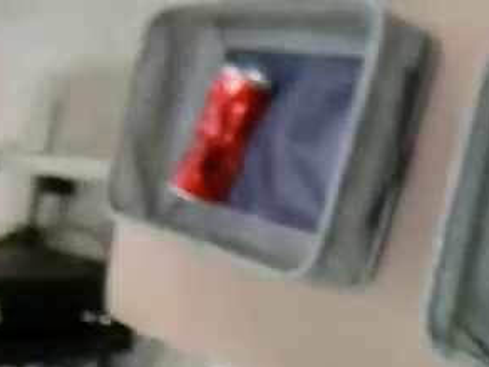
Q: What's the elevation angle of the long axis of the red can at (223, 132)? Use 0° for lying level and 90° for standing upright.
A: 2°.
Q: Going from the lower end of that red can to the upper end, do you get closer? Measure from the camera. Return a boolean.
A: True
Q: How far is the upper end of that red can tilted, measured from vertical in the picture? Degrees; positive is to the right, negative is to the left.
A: 22
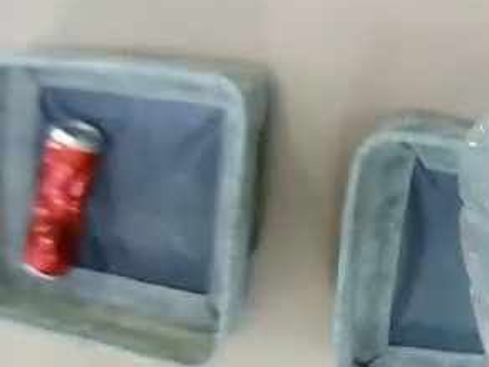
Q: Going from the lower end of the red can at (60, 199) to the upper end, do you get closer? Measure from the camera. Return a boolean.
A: True
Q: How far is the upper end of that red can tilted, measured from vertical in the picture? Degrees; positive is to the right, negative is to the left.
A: 12
